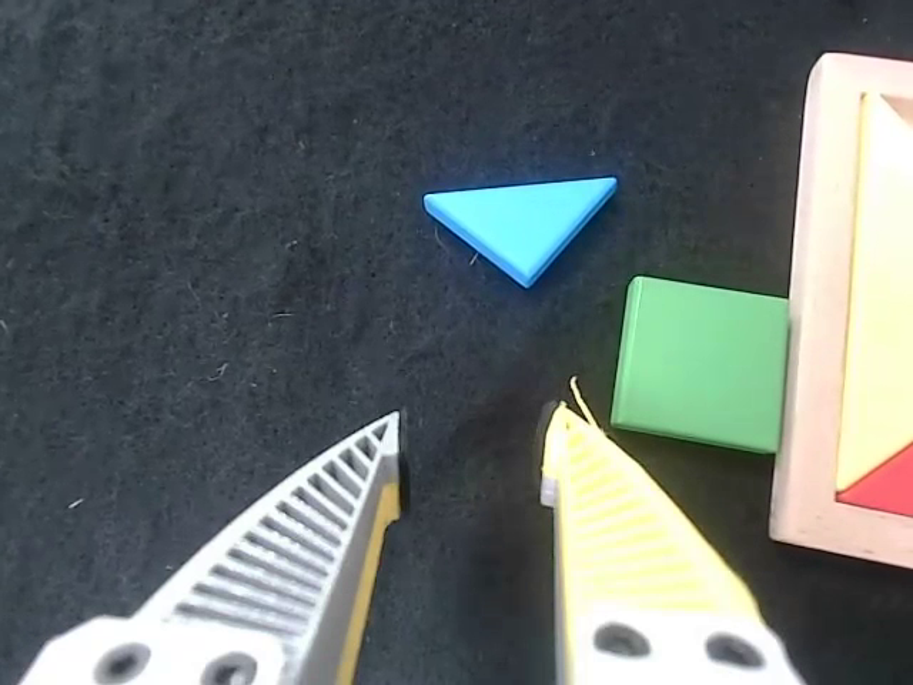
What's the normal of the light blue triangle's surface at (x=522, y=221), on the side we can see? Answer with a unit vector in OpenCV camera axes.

x=-0.10, y=-0.26, z=-0.96

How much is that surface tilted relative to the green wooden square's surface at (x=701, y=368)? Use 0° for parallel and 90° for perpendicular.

5 degrees

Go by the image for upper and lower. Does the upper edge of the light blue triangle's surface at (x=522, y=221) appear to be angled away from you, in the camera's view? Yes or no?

yes

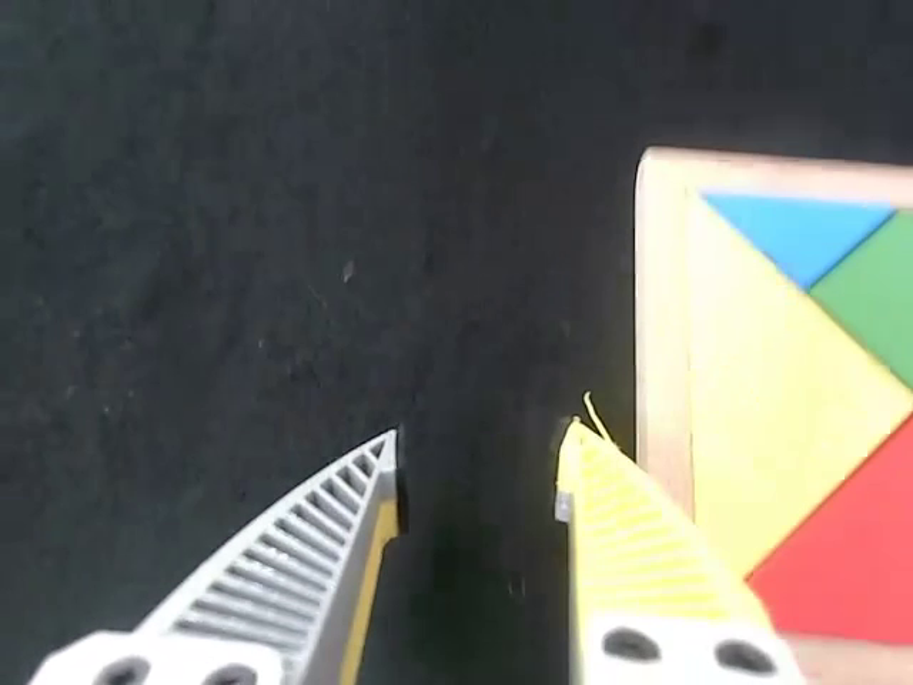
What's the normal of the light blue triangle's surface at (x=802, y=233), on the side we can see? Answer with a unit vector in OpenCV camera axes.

x=0.00, y=-0.20, z=-0.98

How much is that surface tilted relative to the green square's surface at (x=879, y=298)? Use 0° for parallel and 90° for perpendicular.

1 degree

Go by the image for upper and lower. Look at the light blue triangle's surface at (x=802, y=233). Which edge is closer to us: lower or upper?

the lower edge

